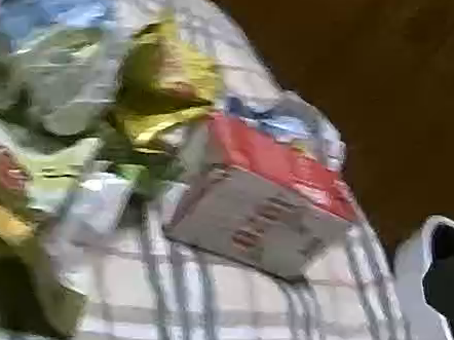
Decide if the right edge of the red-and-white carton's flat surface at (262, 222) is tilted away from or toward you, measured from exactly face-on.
away
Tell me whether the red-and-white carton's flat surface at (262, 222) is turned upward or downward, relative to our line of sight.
down
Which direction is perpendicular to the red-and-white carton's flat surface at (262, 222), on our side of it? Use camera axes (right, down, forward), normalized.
(0.29, 0.67, -0.68)
